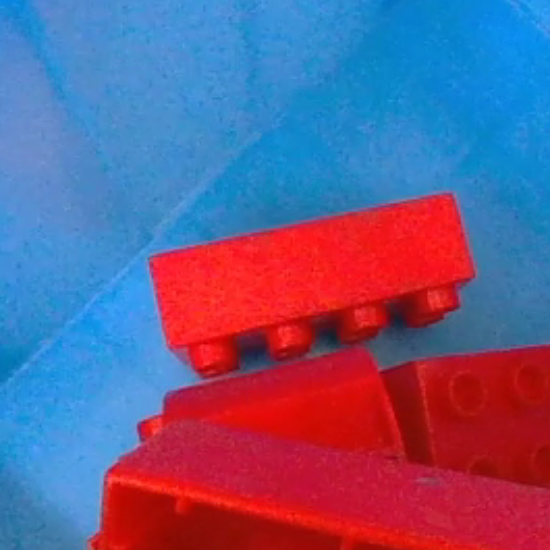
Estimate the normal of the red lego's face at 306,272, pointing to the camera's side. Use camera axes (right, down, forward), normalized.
[0.01, -0.19, -0.98]

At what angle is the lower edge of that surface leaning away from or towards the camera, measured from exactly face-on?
11 deg towards

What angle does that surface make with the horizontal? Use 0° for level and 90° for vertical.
3 deg

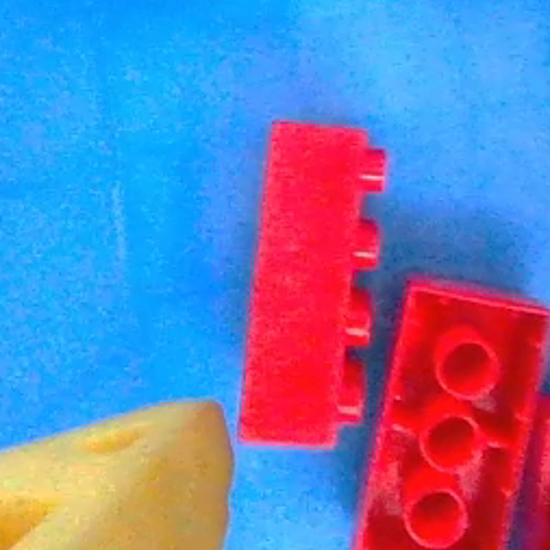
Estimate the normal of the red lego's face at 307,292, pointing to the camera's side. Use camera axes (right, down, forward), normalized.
[-0.14, 0.12, -0.98]

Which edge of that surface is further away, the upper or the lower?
Lower

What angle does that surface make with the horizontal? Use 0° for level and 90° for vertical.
2 deg

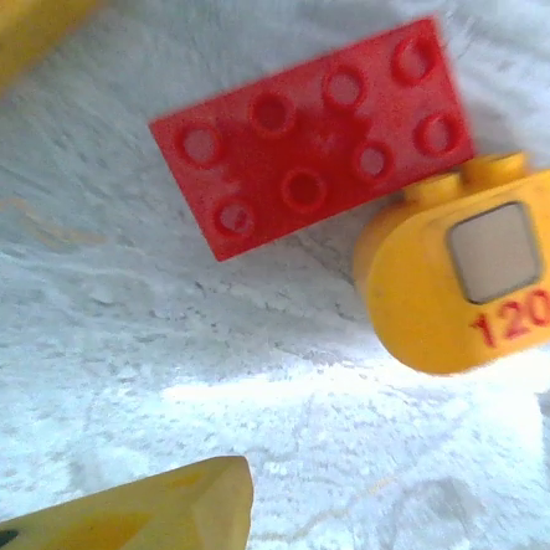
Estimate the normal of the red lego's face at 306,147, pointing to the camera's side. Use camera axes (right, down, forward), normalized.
[-0.05, 0.21, -0.98]

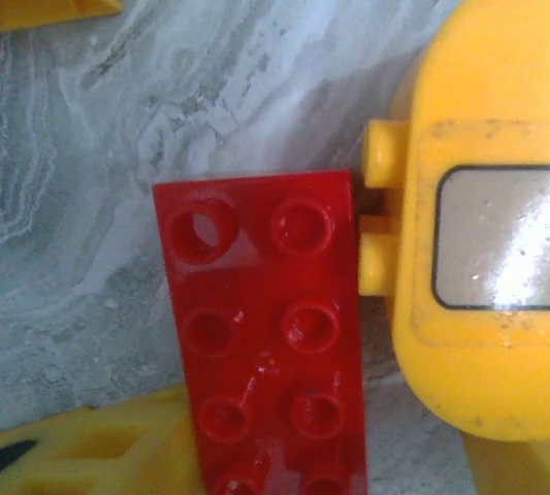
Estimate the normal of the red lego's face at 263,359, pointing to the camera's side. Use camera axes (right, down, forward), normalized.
[-0.13, 0.22, -0.97]

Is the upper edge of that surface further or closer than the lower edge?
Closer

